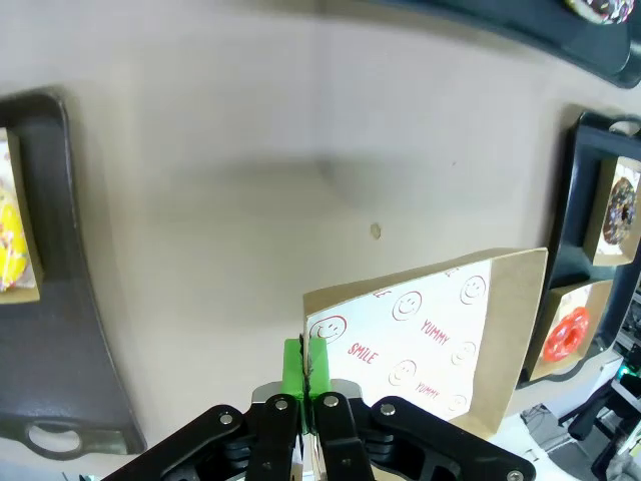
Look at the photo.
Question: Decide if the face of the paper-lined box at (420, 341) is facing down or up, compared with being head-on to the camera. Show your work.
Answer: Normal (right, down, forward): (0.33, 0.29, -0.90)
Result: Down.

